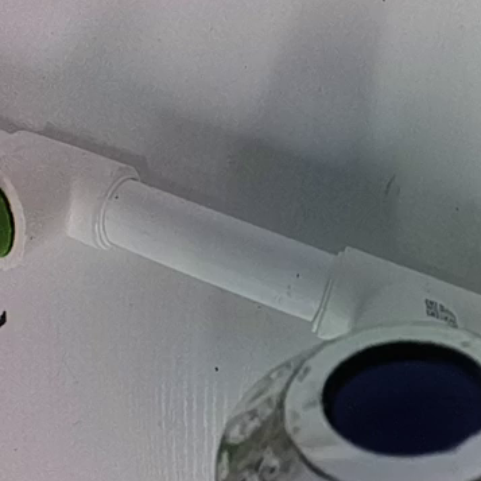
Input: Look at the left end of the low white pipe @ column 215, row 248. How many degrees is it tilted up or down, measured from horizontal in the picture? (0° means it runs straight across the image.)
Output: up by 21°
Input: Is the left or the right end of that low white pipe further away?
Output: the left end
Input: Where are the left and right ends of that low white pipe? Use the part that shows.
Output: column 106, row 205 and column 325, row 289
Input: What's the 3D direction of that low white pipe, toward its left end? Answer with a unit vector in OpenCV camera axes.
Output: (-0.91, -0.34, 0.22)
